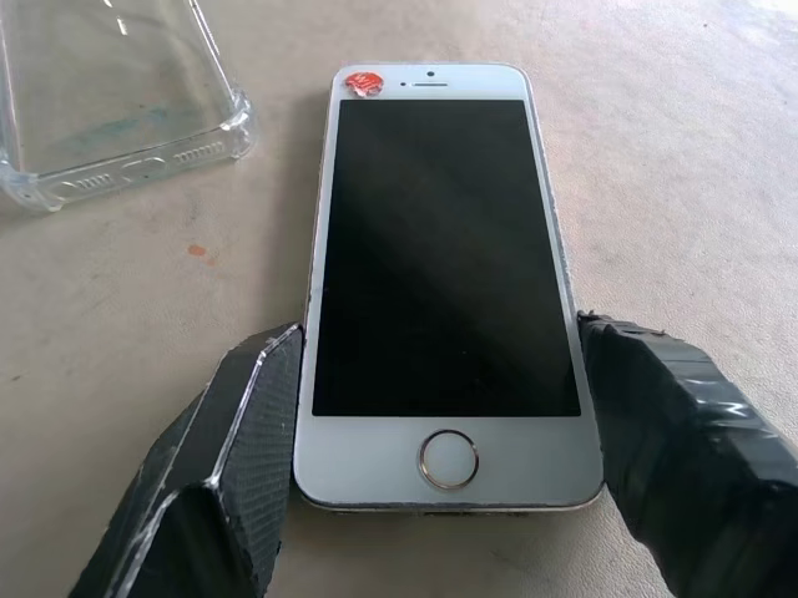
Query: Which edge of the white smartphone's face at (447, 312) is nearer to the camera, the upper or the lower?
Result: the lower edge
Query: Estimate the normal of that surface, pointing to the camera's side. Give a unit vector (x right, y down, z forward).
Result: x=0.01, y=-0.51, z=-0.86
